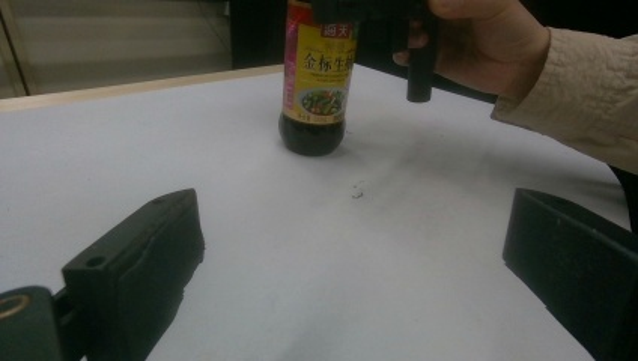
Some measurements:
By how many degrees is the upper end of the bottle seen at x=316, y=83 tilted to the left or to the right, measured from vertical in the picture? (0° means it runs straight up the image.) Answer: Right by 6°.
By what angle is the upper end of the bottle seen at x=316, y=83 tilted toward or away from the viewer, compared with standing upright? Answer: 0°.
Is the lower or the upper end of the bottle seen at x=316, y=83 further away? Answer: Lower.
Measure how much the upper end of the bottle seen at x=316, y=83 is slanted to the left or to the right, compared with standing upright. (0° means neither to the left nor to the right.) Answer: Left by 2°.
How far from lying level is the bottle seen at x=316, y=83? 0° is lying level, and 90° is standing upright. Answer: 88°.
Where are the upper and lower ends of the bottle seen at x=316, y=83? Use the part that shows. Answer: x=325, y=2 and x=309, y=155
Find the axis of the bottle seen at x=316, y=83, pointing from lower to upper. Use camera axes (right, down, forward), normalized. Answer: (0.10, -0.85, -0.52)
